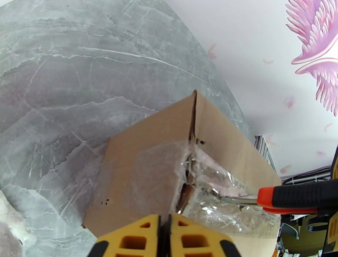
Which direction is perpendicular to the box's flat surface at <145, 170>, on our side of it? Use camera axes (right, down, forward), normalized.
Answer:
x=-0.75, y=-0.45, z=-0.49
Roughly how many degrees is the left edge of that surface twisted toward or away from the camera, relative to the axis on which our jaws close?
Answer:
away by 50°
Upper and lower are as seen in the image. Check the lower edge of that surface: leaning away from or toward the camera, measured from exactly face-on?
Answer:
toward
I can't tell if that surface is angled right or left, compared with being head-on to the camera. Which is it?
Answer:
left
